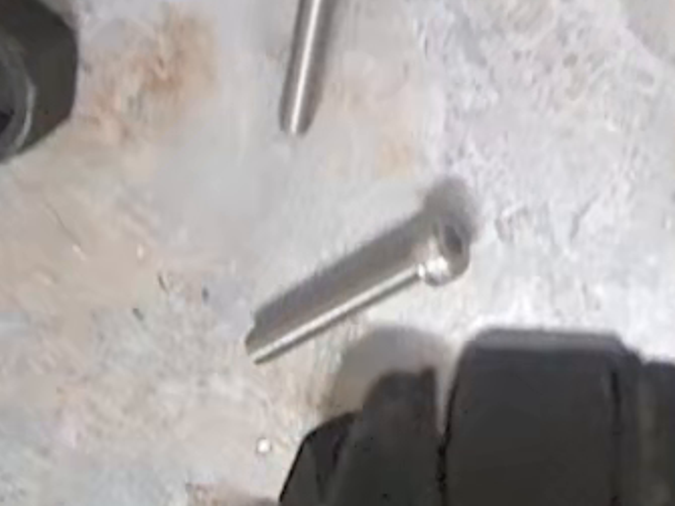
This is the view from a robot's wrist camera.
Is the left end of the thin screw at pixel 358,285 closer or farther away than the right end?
farther away

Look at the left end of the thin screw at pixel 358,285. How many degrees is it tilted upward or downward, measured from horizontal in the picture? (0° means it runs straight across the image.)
down by 28°

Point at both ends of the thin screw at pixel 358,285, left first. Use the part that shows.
244,344 and 466,228

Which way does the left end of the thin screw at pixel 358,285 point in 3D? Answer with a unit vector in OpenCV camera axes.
(-0.76, 0.34, 0.55)

